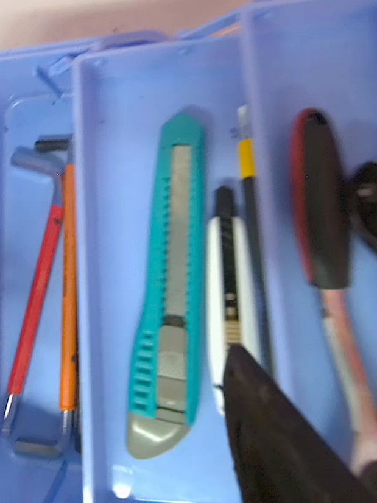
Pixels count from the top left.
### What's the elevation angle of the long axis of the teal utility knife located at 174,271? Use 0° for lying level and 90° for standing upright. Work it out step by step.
Ends: lower 160,464; upper 185,113
Axis, upper to lower (right, down, forward): [-0.09, 0.99, 0.04]
Up: [-0.01, 0.05, -1.00]
Result: 1 degree.

